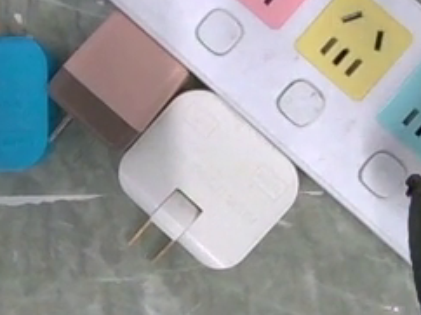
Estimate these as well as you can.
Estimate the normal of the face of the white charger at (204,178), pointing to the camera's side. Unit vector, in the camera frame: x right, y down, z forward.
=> [-0.09, 0.07, -0.99]
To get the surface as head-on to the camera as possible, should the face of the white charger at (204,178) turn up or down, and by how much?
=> turn it 6 degrees up
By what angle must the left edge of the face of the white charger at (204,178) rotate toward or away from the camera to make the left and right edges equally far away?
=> turn it 5 degrees toward the camera
